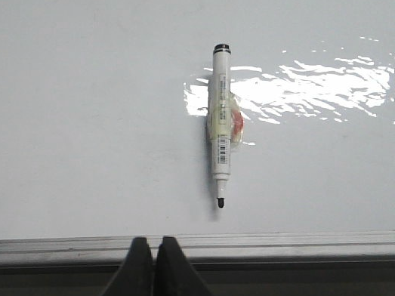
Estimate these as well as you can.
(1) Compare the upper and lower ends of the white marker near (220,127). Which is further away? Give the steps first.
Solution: Ends: upper (219,44); lower (221,208)
Axis, lower to upper (right, down, forward): x=0.00, y=-0.96, z=0.28
Result: upper
